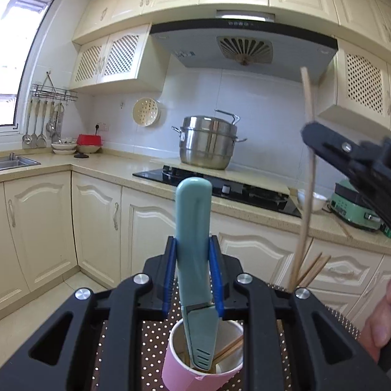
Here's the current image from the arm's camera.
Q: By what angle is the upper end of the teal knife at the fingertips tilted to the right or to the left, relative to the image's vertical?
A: 5 degrees to the left.
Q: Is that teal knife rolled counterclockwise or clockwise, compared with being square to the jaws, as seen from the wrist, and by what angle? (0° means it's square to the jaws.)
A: 5 degrees counterclockwise.
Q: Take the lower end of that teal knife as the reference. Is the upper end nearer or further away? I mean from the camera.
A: Nearer.
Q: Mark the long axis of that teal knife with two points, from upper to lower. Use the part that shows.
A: (187, 177) and (204, 371)
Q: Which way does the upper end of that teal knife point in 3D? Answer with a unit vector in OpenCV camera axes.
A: x=-0.08, y=-0.99, z=-0.13
